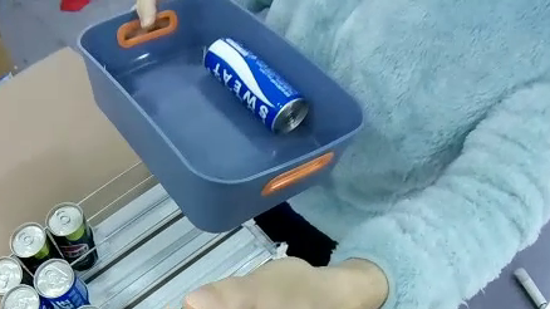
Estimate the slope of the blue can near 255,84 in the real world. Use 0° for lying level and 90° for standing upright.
0°
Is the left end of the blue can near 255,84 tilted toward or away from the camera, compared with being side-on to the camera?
Away from the camera
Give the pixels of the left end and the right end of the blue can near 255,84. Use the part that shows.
210,46 and 299,123
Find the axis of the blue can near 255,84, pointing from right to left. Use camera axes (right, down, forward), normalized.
[-0.64, -0.66, 0.39]
